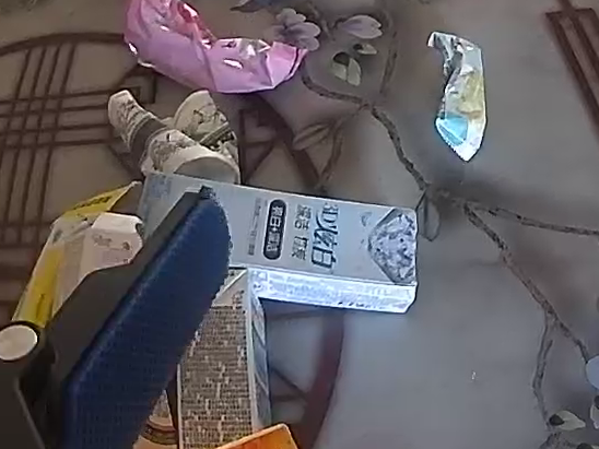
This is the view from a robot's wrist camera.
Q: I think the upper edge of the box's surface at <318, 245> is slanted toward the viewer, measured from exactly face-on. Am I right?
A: no
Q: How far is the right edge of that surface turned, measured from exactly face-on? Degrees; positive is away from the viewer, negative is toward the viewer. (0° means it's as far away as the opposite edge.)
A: -7
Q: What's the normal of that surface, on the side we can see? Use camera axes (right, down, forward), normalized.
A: (-0.13, -0.45, -0.89)
